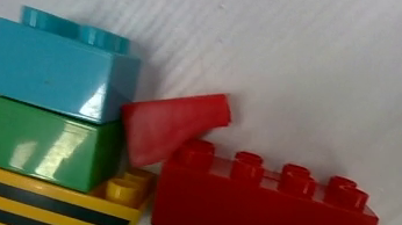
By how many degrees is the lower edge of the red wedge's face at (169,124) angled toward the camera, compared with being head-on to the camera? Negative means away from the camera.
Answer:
-8
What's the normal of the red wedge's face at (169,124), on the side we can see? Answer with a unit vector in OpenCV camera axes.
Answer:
[0.01, 0.11, -0.99]
